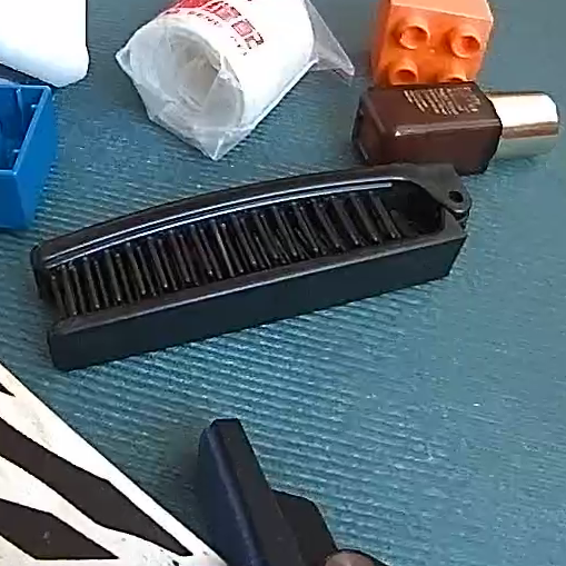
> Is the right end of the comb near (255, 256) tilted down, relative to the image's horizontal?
no
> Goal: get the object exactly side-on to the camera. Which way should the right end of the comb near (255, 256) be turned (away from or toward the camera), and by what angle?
turn it toward the camera by 20°
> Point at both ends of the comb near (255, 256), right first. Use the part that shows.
(468, 201) and (39, 310)
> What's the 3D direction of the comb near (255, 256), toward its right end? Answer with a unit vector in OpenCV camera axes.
x=0.91, y=-0.24, z=0.33
